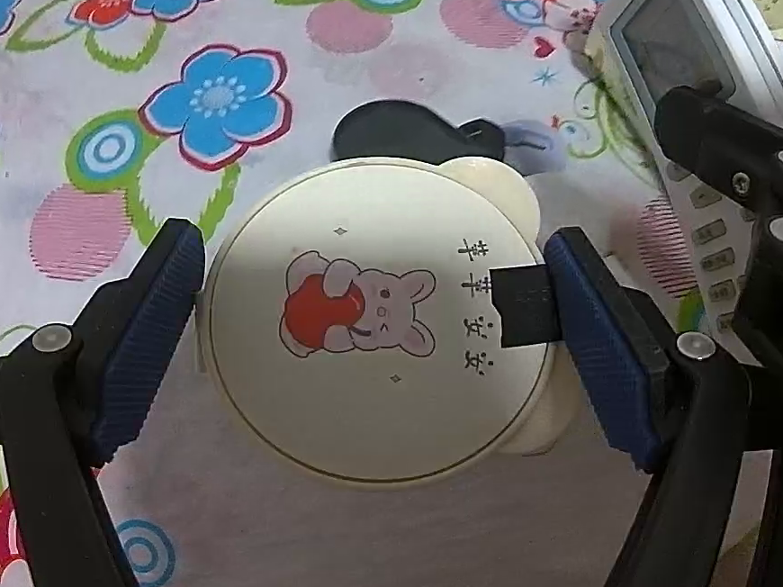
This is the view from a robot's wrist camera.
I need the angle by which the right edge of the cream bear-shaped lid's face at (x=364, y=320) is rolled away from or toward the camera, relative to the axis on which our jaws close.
Away from the camera by 1 deg.
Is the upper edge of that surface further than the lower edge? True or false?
True.
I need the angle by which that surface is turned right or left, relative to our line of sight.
Right by 1 deg.
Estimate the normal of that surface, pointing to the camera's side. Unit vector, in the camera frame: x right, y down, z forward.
x=0.07, y=-0.23, z=-0.97
